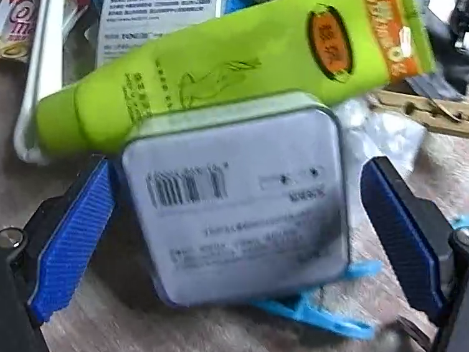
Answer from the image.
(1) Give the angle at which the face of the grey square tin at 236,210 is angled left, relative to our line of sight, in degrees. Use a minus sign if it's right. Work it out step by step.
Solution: Normal (right, down, forward): x=0.05, y=0.38, z=-0.92
Result: -4
